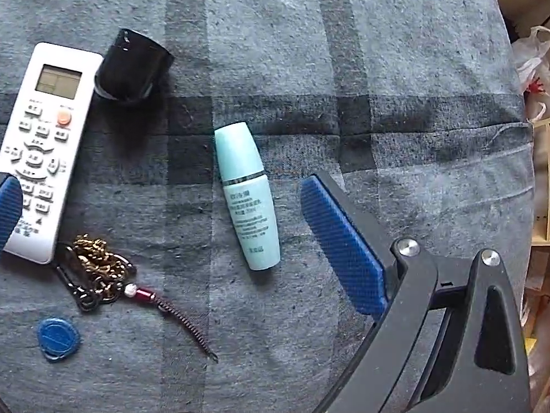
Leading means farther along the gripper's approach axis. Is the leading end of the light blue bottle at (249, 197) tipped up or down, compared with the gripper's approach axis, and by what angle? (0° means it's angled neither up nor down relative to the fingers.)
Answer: 55 degrees up
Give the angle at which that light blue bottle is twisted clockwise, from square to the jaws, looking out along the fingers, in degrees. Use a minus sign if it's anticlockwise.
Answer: -15
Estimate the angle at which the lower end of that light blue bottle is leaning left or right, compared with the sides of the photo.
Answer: 14 degrees right
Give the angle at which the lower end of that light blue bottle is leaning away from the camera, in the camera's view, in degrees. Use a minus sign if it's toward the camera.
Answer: 4
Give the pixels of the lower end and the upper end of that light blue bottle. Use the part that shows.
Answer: (266, 269) and (230, 125)
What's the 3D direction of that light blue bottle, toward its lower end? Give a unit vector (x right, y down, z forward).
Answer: x=0.26, y=0.96, z=0.11
